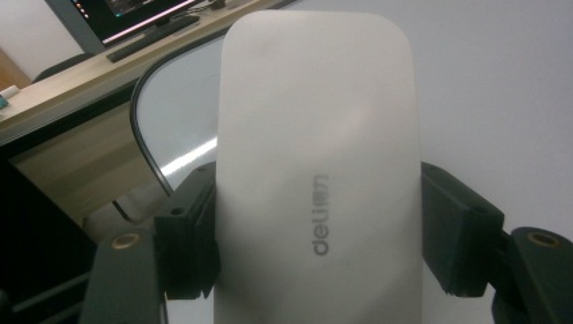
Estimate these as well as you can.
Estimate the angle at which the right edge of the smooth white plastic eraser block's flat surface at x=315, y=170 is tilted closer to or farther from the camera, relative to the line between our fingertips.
1 degree farther
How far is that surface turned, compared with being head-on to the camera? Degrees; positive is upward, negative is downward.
8
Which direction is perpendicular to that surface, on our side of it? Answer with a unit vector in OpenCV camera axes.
x=0.01, y=-0.16, z=-0.99
